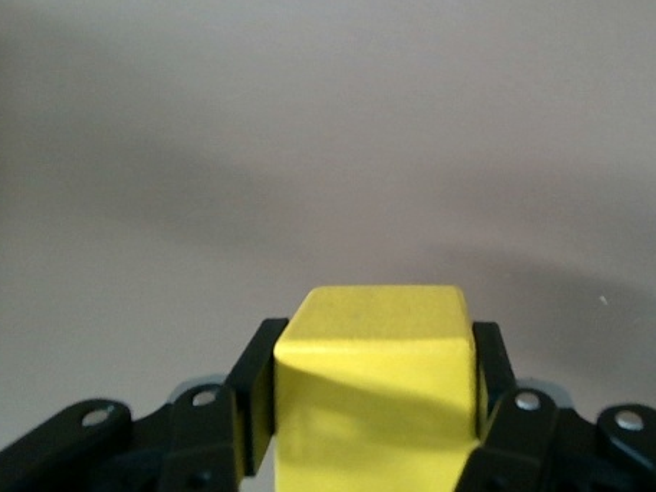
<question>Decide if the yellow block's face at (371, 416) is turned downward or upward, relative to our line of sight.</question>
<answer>down</answer>
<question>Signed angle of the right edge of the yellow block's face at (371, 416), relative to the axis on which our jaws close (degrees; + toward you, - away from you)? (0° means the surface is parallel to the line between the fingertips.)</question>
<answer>-1</answer>
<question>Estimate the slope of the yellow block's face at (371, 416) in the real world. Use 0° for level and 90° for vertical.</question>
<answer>13 degrees</answer>
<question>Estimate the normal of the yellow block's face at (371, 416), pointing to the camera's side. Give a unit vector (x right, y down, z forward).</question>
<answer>(-0.14, 0.16, -0.98)</answer>
